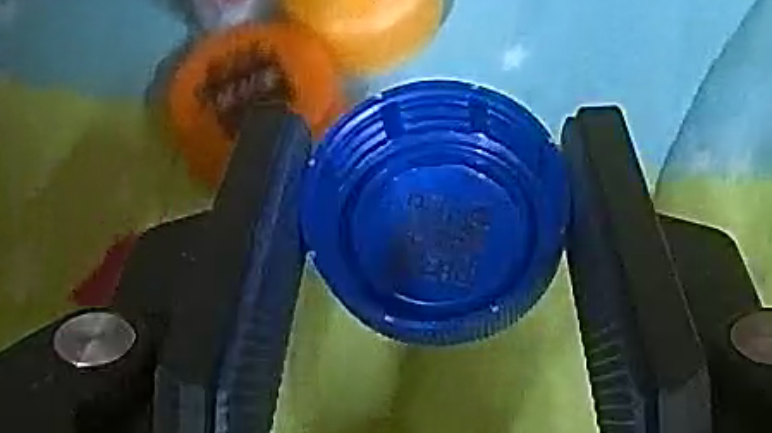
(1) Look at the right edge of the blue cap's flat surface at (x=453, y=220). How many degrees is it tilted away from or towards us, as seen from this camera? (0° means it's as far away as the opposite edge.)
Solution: towards by 2 degrees
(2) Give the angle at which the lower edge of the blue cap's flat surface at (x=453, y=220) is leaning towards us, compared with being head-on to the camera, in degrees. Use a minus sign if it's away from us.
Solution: -8
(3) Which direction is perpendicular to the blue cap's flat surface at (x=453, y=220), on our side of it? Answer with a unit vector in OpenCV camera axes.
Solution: x=-0.10, y=0.13, z=-0.99
